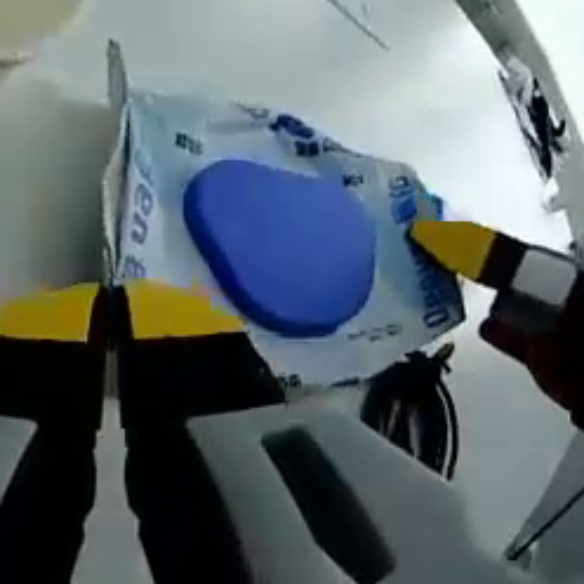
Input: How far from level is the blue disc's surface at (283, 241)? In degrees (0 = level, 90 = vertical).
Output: 16°
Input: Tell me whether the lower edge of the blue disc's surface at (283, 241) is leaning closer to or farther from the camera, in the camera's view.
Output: closer to the camera
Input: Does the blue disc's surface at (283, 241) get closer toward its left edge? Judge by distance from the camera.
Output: yep
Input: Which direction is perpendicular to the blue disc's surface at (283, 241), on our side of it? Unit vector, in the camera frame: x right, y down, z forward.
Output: (0.58, -0.21, -0.79)
